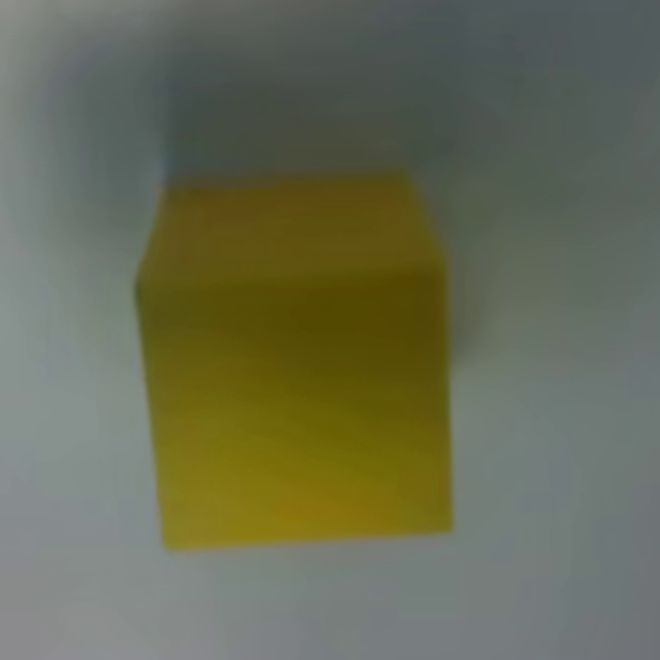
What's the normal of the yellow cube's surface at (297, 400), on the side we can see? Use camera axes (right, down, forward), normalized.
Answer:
(0.03, 0.36, -0.93)
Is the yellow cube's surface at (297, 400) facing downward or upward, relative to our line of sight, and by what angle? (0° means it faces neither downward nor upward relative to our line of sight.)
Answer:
Down by 25 degrees.
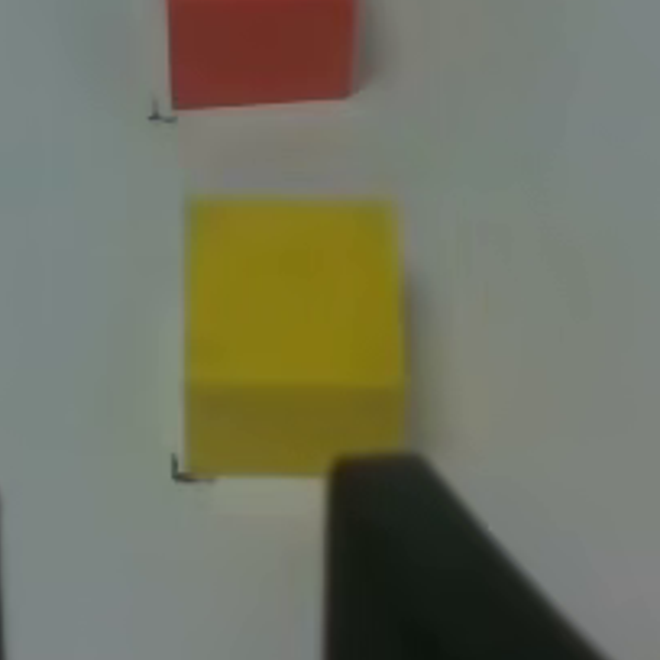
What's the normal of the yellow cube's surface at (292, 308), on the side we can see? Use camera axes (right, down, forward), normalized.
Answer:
(0.05, -0.37, -0.93)
